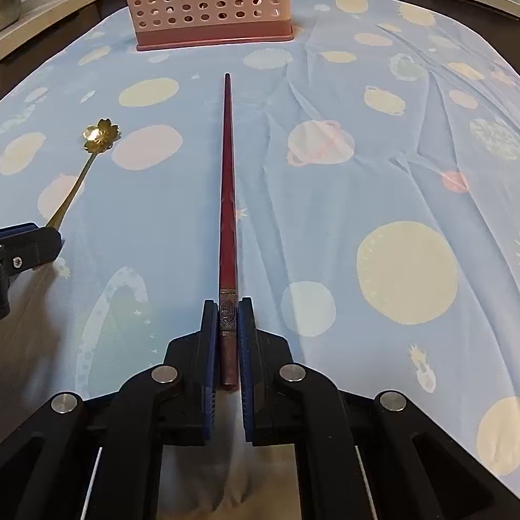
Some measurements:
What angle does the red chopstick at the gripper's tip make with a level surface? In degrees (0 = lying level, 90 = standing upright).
2 degrees
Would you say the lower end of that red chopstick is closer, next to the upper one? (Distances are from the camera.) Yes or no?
yes
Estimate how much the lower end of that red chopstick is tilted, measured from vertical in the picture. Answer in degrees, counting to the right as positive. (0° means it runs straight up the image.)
0
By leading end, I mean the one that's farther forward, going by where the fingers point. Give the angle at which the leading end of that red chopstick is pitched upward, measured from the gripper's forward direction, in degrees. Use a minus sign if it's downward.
36
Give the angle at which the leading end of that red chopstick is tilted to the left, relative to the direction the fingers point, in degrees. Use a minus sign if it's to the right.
0
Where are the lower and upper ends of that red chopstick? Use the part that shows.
228,390 and 227,74
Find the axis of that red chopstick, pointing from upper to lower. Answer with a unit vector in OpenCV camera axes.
[0.06, 0.83, -0.56]
